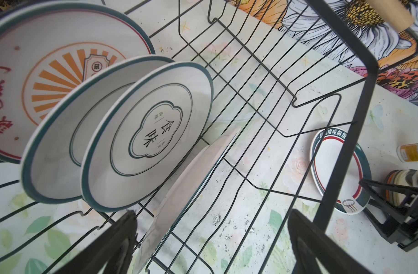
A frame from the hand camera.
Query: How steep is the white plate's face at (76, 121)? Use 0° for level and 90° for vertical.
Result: 86 deg
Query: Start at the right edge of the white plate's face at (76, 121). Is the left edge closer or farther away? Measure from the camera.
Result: Closer
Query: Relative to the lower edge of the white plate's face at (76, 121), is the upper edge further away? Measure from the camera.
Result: No
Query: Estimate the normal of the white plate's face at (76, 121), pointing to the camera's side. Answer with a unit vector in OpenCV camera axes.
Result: (0.78, 0.63, 0.00)
